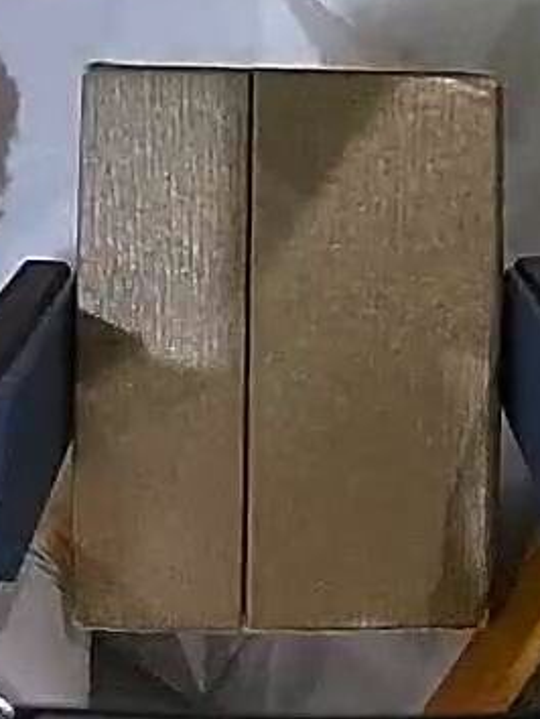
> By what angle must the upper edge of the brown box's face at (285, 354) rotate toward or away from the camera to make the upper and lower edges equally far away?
0 degrees
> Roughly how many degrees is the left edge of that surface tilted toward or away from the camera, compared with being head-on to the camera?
1 degree toward the camera
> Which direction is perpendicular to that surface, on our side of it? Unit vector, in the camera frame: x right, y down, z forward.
(0.00, 0.00, -1.00)
